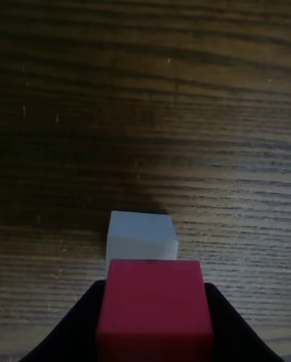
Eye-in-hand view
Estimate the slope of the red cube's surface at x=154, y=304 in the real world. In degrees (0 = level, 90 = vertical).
79°
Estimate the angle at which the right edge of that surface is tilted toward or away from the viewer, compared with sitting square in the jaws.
Away from the viewer by 4°
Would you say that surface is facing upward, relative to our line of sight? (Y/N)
Y
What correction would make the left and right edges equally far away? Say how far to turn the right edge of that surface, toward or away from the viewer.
Turn it toward the viewer by 5°
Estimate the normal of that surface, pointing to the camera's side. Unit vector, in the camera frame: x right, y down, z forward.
(0.05, -0.91, -0.41)
